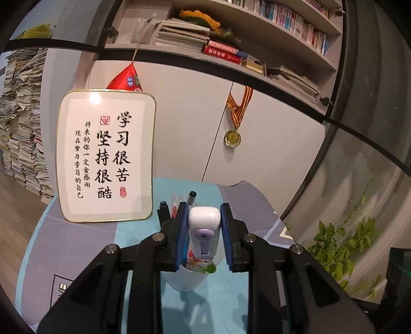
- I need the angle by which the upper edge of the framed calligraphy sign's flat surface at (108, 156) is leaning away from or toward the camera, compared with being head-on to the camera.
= 3 deg toward
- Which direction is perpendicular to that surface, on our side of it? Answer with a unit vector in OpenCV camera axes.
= [0.52, 0.11, -0.85]
